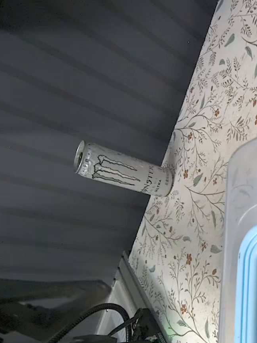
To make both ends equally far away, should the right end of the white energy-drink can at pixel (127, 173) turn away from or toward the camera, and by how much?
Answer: turn it toward the camera by 16°
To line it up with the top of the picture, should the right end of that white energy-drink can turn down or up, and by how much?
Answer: turn it up by 18°
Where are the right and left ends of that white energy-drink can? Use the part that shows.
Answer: (171, 187) and (74, 156)
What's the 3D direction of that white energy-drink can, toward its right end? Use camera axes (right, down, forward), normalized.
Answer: x=0.92, y=0.28, z=0.27
